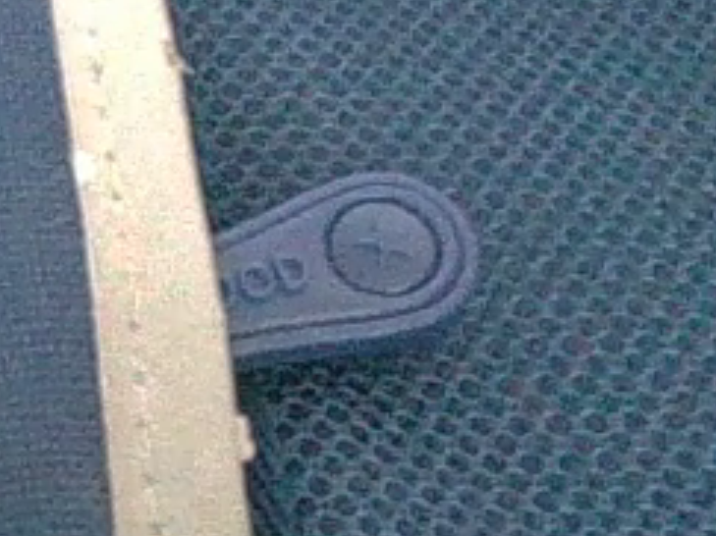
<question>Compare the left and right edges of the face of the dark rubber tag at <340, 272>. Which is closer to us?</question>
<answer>Left</answer>
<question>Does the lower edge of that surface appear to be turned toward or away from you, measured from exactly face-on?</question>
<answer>Toward</answer>
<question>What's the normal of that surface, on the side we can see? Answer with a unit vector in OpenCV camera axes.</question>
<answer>(0.18, -0.41, -0.89)</answer>
